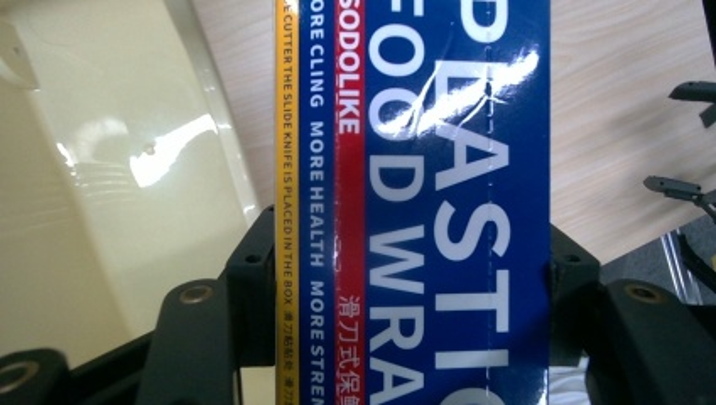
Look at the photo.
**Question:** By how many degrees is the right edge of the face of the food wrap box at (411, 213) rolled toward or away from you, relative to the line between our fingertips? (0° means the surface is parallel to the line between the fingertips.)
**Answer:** 3 degrees away

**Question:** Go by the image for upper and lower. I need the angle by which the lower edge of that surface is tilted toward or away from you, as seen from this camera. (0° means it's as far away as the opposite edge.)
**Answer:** 3 degrees away

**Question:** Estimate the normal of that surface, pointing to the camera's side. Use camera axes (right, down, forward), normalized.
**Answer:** x=0.05, y=0.02, z=-1.00

